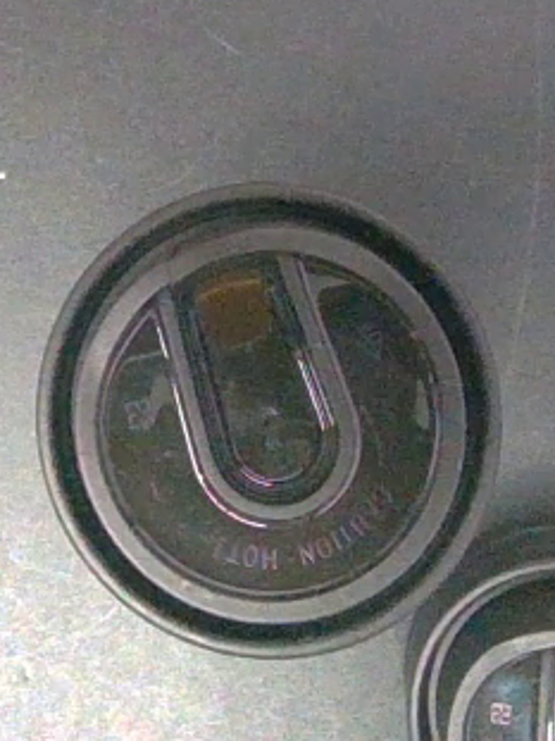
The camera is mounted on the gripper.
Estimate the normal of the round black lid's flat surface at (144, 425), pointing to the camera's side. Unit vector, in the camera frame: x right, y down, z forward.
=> x=0.04, y=0.05, z=-1.00
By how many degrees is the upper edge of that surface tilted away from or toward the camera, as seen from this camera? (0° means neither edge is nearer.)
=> Toward the camera by 6°.
